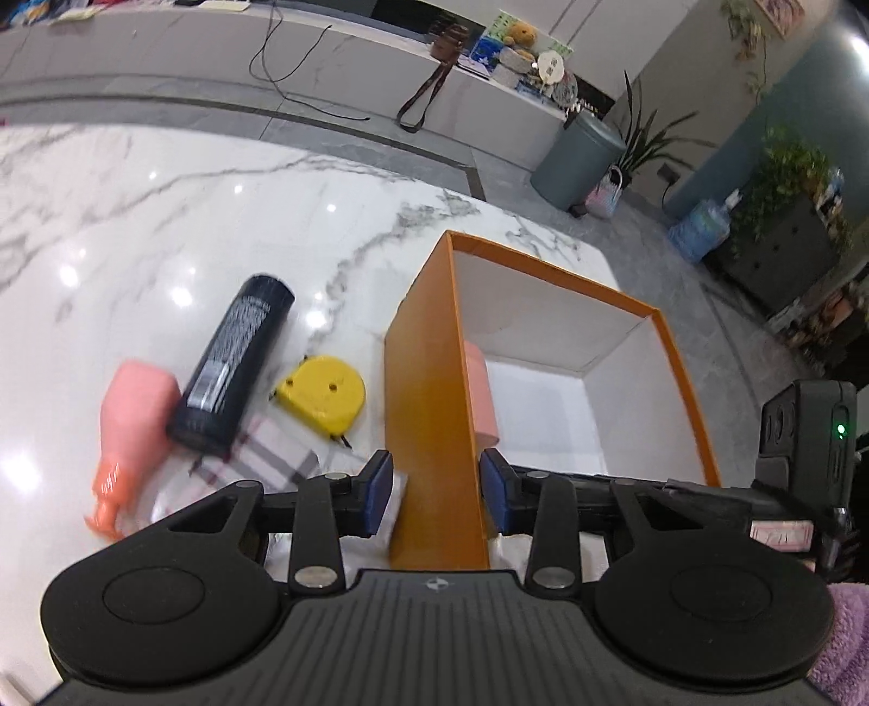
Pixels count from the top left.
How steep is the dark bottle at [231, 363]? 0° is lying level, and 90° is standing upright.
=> 7 degrees.
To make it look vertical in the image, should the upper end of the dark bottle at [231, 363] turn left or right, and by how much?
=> Turn it 26 degrees left.
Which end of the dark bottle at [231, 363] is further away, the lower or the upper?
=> The upper end.
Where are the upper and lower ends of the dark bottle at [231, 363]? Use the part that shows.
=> [276, 278] and [192, 451]
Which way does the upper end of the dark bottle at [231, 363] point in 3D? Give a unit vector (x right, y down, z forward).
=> x=0.06, y=-0.71, z=0.70
